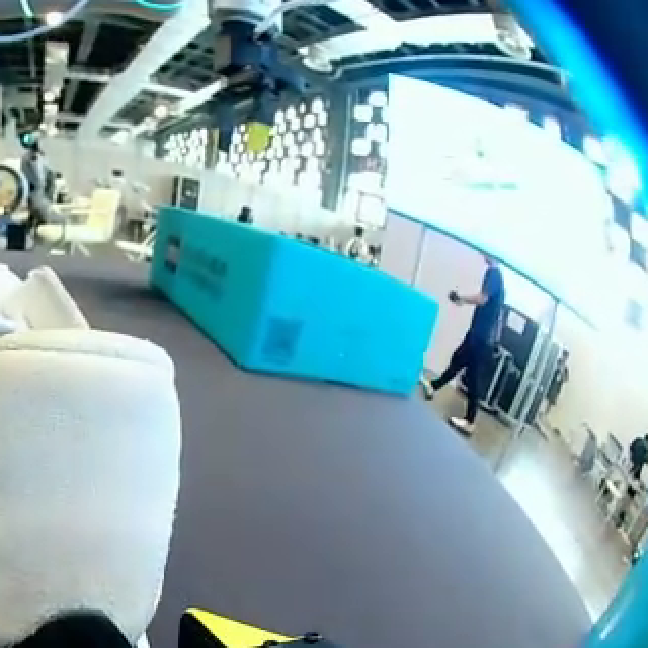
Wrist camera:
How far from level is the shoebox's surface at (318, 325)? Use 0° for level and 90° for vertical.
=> 90 degrees
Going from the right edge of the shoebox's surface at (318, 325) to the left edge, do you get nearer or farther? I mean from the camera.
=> Nearer
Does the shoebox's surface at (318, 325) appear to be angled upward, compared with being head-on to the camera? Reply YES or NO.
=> NO
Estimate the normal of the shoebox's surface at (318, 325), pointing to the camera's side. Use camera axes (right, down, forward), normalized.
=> x=0.58, y=0.35, z=-0.73
